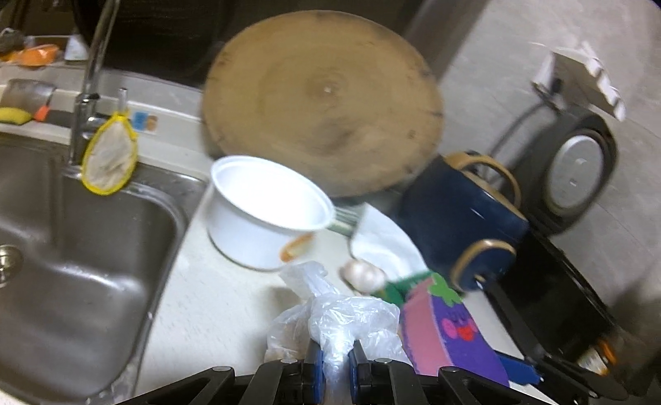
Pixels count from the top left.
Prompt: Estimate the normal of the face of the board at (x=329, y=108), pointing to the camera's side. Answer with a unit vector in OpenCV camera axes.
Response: [0.13, 0.17, -0.98]

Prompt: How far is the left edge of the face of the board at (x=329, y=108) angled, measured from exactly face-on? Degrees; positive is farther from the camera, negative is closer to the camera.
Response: -7

